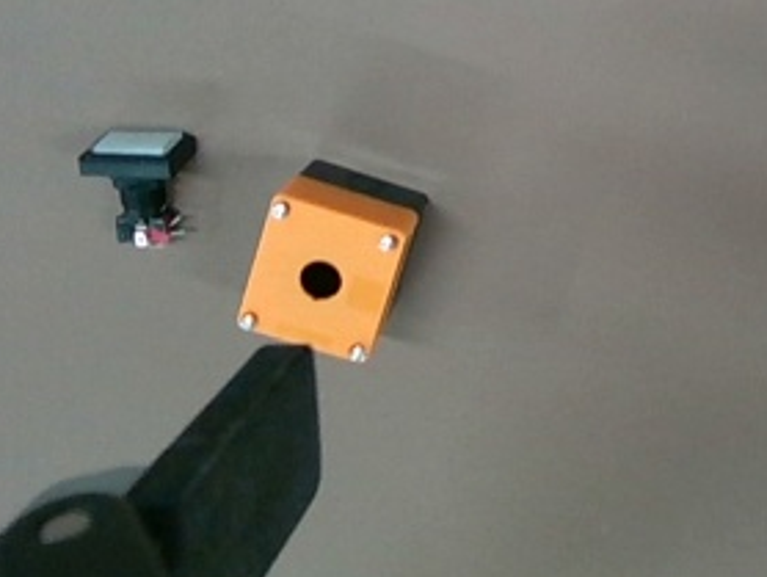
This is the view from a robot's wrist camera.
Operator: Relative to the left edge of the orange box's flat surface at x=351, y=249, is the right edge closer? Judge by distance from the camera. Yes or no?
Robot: Yes
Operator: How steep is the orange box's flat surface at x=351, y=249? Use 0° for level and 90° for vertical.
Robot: 2 degrees
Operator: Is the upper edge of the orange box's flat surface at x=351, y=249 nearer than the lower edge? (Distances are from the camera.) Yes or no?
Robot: Yes
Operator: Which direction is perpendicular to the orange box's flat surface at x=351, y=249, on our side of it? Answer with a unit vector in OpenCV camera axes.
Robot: (-0.23, 0.37, -0.90)
